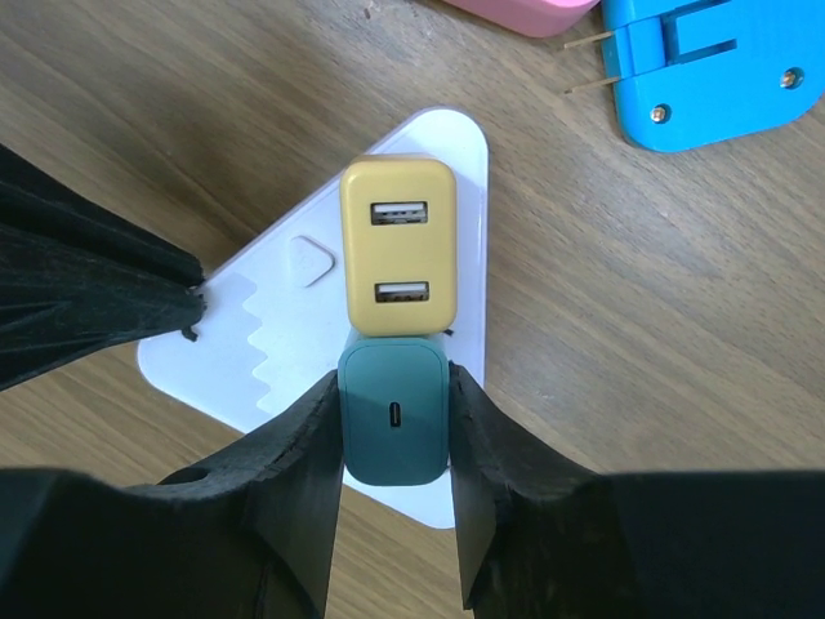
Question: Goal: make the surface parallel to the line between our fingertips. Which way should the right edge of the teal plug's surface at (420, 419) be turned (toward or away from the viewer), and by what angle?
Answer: Turn it away from the viewer by 1 deg

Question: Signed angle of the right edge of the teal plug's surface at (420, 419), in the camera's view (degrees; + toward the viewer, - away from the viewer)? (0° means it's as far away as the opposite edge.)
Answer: 1

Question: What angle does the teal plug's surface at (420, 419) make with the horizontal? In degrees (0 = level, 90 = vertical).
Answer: 7 deg

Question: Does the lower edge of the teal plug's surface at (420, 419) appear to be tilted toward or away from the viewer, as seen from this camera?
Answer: Away

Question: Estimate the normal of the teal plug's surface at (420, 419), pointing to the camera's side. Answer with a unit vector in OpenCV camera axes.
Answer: x=-0.03, y=0.33, z=-0.94

